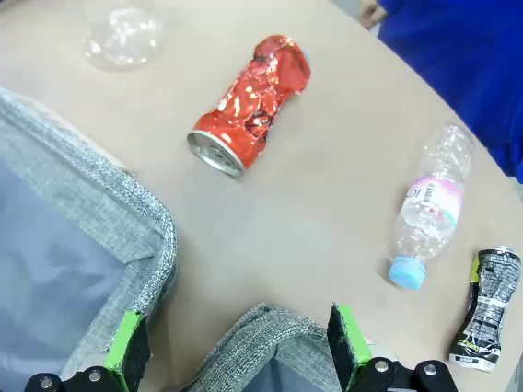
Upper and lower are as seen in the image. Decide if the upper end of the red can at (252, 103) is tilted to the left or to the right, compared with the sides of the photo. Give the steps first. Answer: Ends: upper (296, 42); lower (209, 165)
Result: to the right
